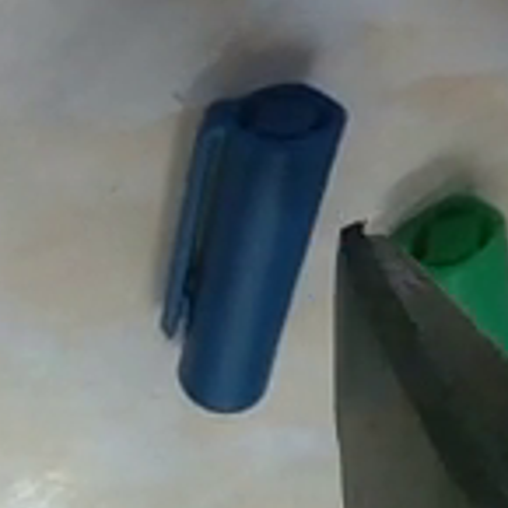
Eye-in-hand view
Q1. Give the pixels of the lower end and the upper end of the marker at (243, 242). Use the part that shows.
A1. (206, 409) and (280, 79)

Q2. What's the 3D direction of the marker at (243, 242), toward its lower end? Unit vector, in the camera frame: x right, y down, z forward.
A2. x=-0.18, y=0.75, z=0.64

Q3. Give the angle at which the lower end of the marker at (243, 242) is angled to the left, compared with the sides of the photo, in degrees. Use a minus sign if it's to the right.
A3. 13

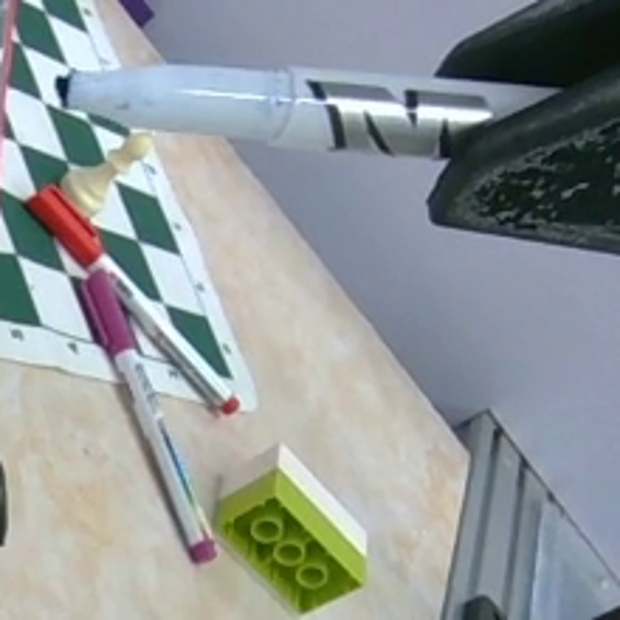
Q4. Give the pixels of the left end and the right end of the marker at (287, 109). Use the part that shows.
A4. (56, 91) and (544, 130)

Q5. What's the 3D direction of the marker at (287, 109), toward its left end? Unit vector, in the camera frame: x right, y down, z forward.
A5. x=-0.94, y=-0.14, z=-0.31

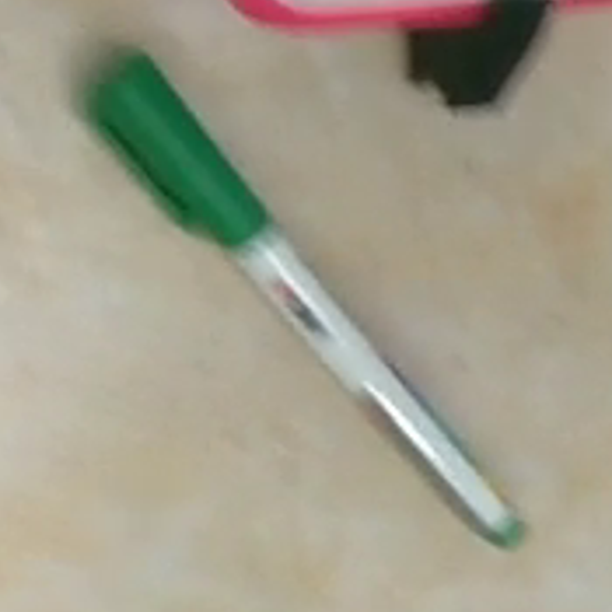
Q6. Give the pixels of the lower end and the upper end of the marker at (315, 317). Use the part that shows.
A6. (516, 543) and (97, 69)

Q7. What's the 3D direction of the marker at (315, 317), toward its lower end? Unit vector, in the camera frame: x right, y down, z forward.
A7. x=0.55, y=0.68, z=0.49

